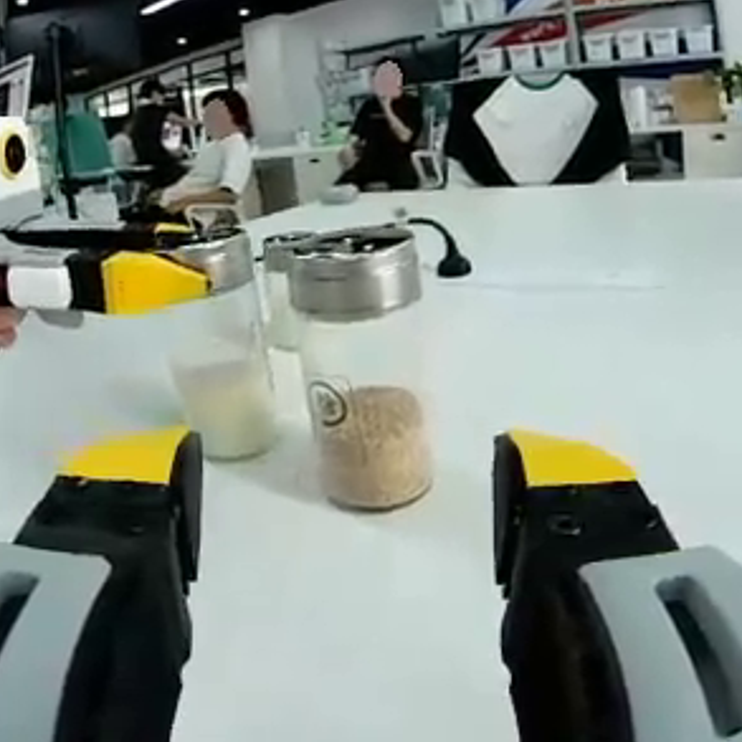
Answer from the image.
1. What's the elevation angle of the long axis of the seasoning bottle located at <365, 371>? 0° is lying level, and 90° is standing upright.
89°.
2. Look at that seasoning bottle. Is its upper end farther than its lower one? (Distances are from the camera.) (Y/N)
N
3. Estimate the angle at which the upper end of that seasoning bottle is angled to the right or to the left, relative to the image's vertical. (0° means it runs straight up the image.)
8° left.
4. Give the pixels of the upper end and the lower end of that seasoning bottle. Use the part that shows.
<345, 231> and <384, 509>
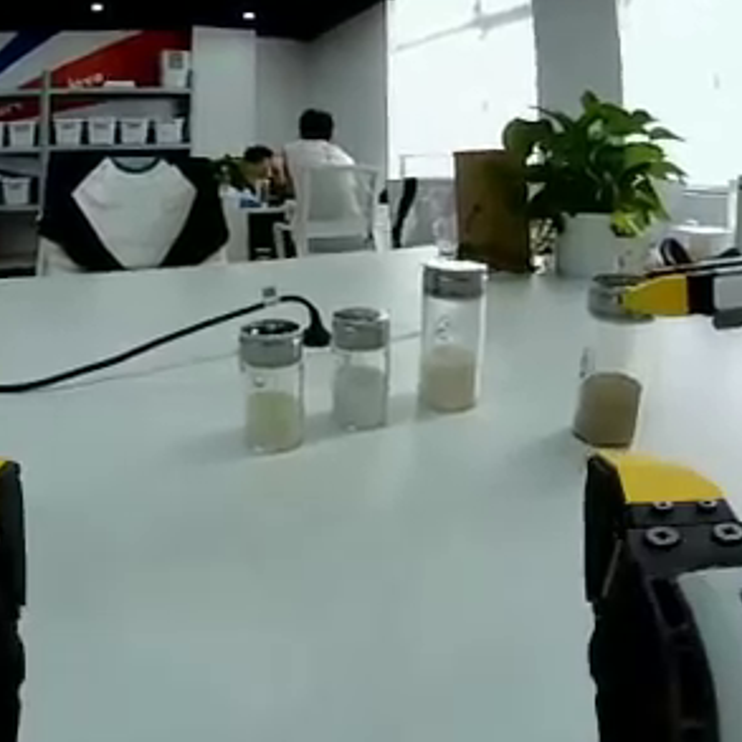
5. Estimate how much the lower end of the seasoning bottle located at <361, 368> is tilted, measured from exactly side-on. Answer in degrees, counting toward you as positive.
-22
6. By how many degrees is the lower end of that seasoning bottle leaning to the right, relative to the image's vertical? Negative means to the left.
-1
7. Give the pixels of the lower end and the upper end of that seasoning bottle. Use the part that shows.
<360, 429> and <361, 307>
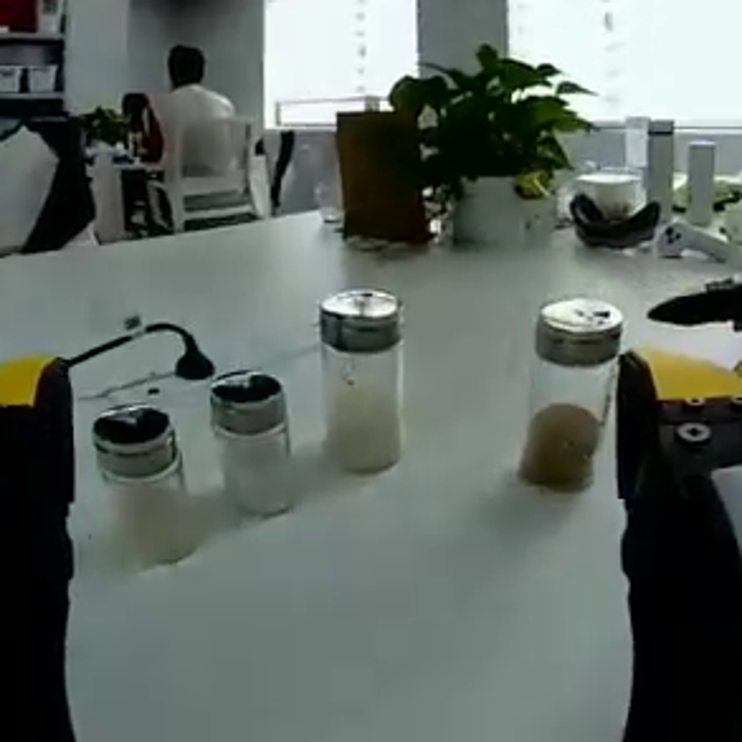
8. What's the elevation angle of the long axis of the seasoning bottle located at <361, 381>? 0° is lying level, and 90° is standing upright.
88°.
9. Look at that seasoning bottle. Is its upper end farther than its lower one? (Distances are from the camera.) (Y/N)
N
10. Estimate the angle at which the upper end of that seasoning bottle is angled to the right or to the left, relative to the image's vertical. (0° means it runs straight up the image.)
1° left.
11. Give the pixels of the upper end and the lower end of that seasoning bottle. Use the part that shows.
<360, 289> and <362, 472>
